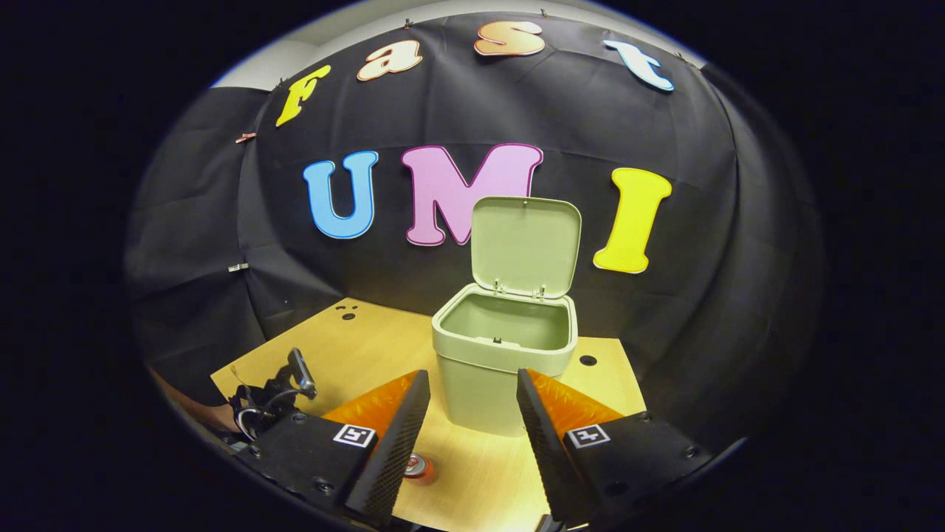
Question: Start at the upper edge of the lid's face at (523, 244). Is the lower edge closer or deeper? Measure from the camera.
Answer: deeper

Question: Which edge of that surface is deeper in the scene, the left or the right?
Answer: the left edge

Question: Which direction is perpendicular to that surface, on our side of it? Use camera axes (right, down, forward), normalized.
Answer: (-0.35, 0.32, -0.88)

